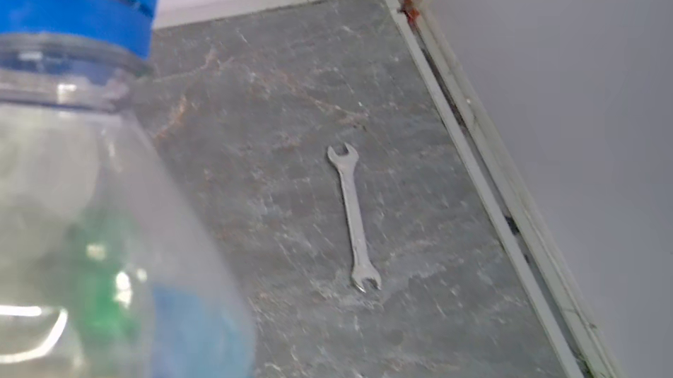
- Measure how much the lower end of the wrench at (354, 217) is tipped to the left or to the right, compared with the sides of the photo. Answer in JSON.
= {"direction": "right", "degrees": 10}
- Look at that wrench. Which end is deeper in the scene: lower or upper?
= The upper end
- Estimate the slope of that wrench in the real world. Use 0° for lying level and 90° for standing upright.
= 1 degree
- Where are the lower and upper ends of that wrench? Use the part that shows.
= (366, 291) and (341, 143)
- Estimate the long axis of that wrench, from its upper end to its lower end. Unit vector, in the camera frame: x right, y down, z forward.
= [0.14, 0.86, -0.49]
